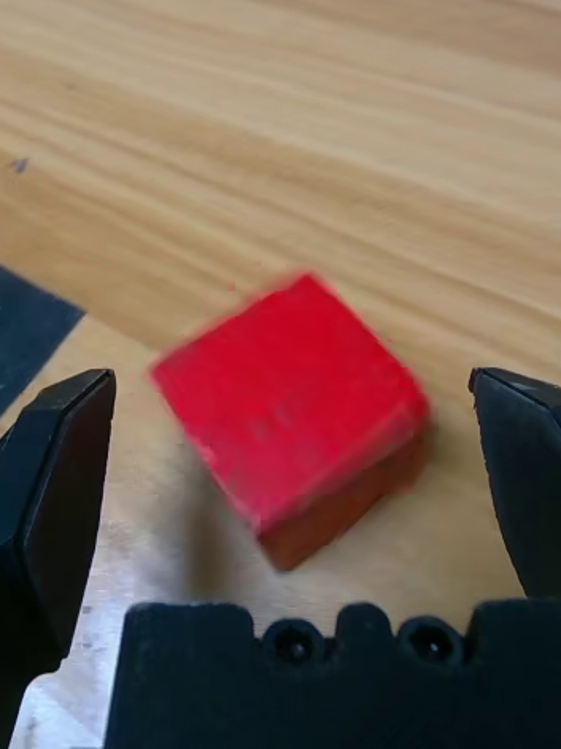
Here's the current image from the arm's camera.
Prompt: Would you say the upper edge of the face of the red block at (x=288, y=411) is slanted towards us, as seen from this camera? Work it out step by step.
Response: Normal (right, down, forward): (-0.06, -0.44, -0.90)
Result: No

